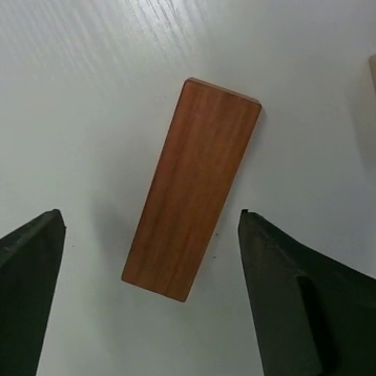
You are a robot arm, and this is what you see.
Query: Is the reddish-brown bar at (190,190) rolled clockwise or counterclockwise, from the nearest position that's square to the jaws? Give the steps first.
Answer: Ends: upper (227,90); lower (152,291)
Axis, lower to upper (right, down, forward): x=0.33, y=-0.88, z=-0.33
Fingers: x=-0.04, y=-0.79, z=0.61
Result: Clockwise
